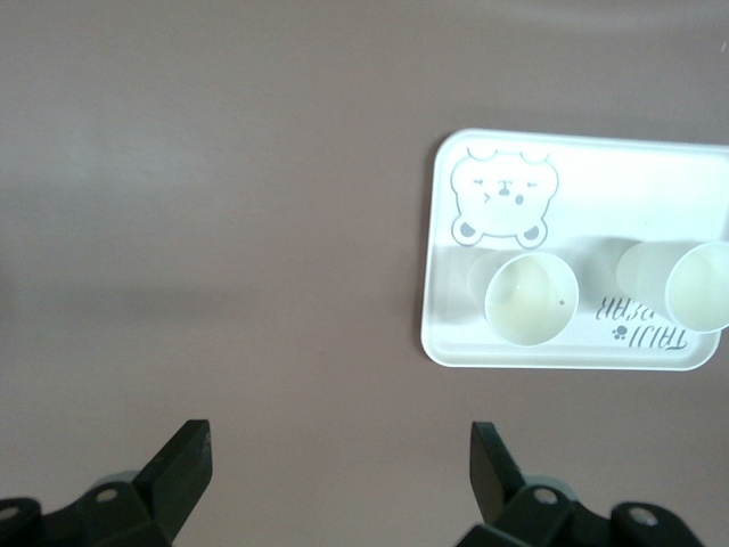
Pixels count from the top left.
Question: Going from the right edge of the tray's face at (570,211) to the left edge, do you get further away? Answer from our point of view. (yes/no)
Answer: No

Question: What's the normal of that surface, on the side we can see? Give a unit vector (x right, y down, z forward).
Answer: x=0.07, y=0.19, z=-0.98

